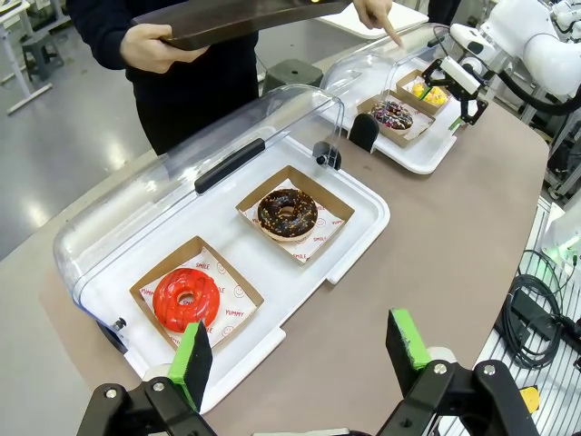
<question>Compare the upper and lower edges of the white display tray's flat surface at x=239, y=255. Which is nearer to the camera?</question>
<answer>the lower edge</answer>
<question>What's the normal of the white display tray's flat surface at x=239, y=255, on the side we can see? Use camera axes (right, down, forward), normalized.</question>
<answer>[0.07, -0.57, -0.82]</answer>
